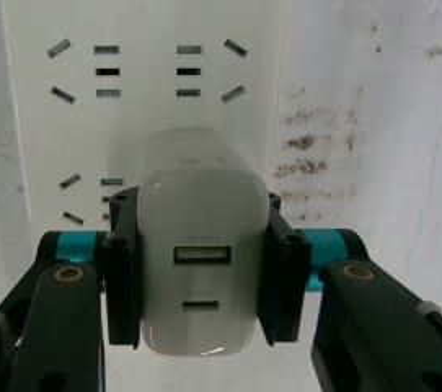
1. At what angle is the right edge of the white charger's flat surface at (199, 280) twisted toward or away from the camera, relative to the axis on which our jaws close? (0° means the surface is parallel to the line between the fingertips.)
away by 2°
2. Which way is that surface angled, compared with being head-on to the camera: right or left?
right
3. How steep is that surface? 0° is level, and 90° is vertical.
2°
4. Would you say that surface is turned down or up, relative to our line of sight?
down
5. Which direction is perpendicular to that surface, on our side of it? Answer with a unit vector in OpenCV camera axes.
(0.21, 0.30, -0.93)
